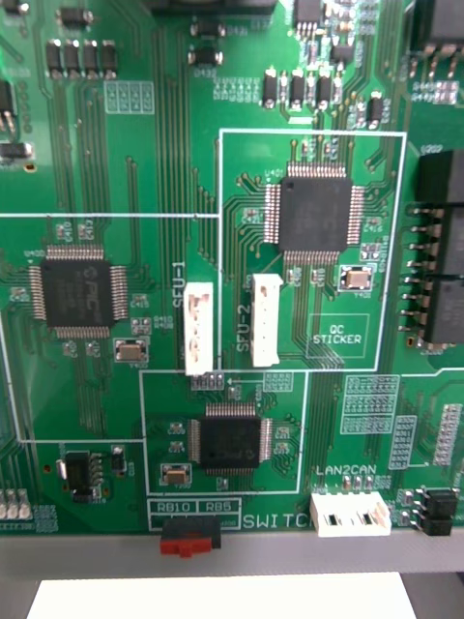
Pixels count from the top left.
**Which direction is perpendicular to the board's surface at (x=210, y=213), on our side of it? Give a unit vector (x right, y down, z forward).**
(0.04, 0.27, -0.96)

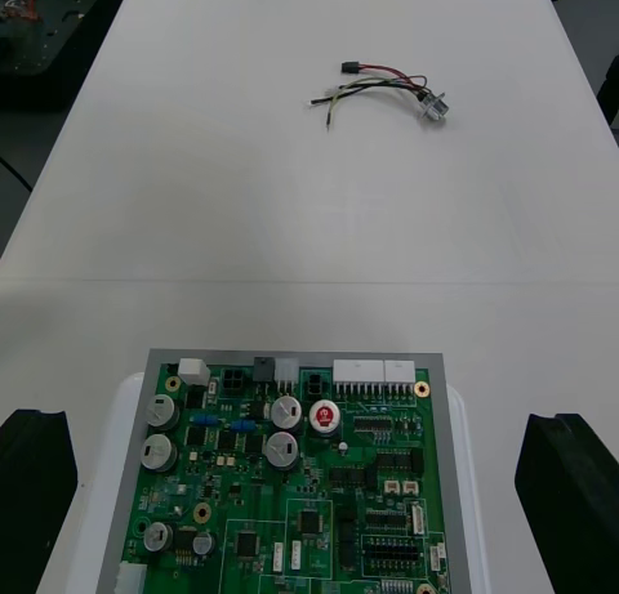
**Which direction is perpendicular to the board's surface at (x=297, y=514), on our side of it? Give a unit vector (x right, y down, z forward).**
(-0.09, -0.40, -0.91)

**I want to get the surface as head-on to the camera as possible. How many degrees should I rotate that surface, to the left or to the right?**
turn it right by 6 degrees

